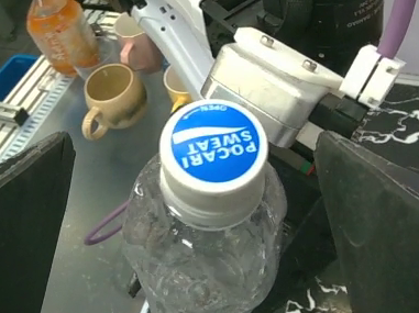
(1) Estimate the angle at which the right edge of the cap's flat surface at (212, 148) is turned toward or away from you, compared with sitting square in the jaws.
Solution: 3° away
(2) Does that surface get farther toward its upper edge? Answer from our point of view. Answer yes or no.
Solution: yes
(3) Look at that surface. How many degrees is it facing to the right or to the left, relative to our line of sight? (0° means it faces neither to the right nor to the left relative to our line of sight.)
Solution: 5° right
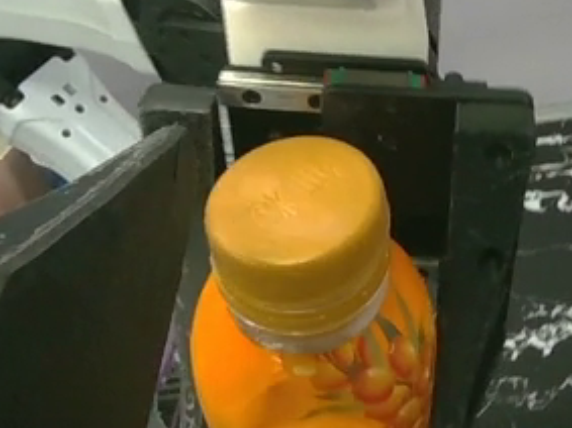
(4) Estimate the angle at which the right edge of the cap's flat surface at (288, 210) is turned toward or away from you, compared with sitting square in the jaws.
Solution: 2° toward
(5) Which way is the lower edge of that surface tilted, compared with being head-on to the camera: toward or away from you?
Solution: toward
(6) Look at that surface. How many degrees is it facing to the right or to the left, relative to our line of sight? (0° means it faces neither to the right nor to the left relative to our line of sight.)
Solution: 10° left
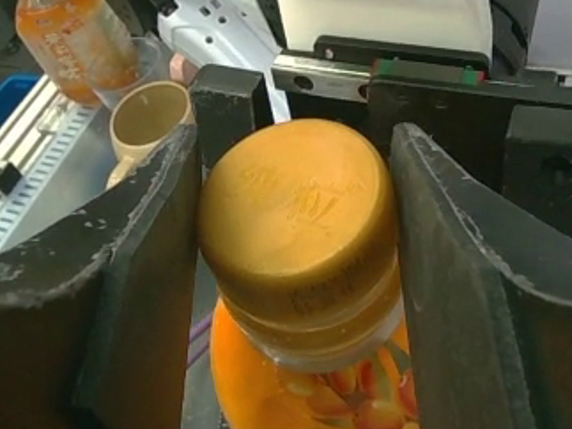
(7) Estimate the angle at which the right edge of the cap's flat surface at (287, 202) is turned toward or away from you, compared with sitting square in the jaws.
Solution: 9° toward
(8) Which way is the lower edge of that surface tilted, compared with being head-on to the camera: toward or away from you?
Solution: toward
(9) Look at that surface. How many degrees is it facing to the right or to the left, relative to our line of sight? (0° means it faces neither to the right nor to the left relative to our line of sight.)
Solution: 12° left
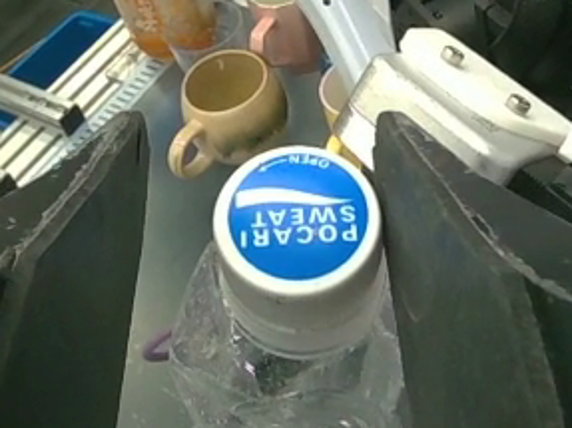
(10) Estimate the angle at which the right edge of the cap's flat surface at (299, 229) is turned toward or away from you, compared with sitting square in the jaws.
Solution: 2° toward
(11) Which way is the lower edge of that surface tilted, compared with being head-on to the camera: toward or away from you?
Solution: toward
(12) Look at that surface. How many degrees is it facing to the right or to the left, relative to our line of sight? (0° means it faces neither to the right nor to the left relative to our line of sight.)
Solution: 0°
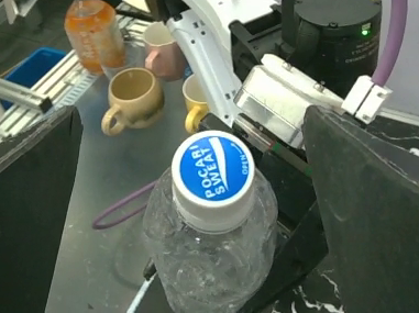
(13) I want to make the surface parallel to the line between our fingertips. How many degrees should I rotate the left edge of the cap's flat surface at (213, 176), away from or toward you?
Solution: turn it 4° toward me
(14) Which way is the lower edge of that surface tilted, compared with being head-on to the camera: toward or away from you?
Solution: toward
